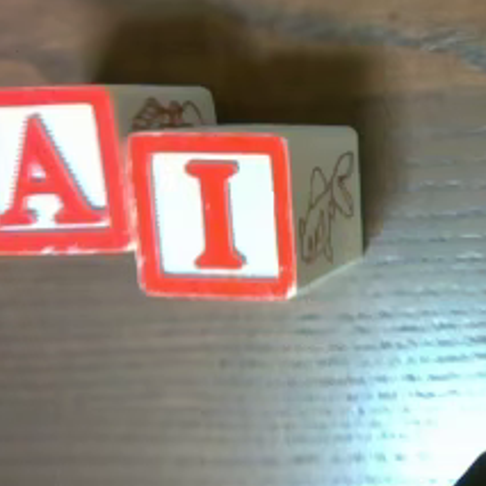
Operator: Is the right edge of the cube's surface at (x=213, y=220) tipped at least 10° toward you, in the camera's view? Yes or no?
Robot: Yes.
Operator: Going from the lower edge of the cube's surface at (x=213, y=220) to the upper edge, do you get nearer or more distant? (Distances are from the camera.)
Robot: Nearer.
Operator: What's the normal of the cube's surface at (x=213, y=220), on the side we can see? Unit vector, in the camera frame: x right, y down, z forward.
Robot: [-0.49, 0.20, -0.85]
